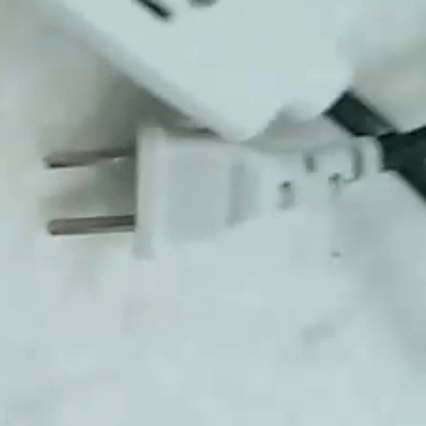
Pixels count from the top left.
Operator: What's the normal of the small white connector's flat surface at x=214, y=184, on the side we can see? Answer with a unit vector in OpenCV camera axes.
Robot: [0.24, 0.31, -0.92]
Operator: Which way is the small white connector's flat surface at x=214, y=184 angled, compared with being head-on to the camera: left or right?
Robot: right
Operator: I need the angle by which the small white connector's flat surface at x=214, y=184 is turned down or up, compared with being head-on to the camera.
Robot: 17° down
